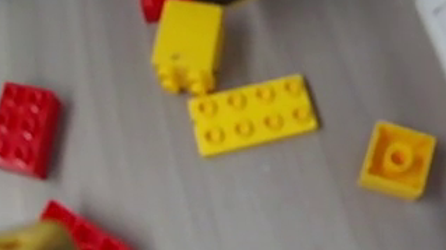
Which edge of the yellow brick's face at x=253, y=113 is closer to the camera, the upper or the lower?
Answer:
the lower edge
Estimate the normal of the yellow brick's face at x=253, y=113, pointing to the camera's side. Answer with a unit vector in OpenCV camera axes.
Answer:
[-0.04, -0.27, -0.96]
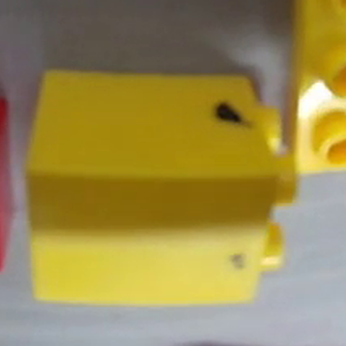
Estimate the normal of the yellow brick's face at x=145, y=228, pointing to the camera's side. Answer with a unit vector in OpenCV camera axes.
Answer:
[0.07, 0.62, -0.78]
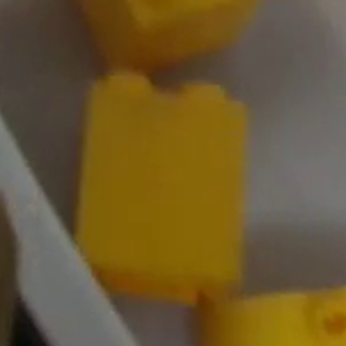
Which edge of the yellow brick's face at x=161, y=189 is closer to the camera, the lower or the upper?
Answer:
the lower edge
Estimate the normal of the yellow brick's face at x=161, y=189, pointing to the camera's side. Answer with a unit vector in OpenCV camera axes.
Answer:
[0.20, -0.23, -0.95]
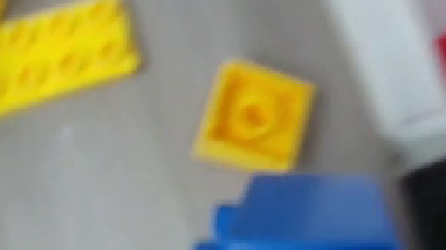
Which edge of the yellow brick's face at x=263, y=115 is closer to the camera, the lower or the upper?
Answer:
the lower edge
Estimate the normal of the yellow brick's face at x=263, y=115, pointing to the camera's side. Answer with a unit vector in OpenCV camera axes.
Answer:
[0.03, -0.16, -0.99]
